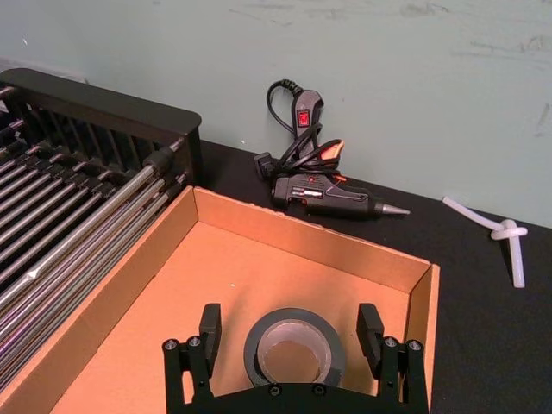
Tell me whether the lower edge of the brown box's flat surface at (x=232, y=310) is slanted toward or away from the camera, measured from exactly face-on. toward the camera
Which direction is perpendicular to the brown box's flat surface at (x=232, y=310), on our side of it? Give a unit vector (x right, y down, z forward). (0.04, -0.72, -0.70)
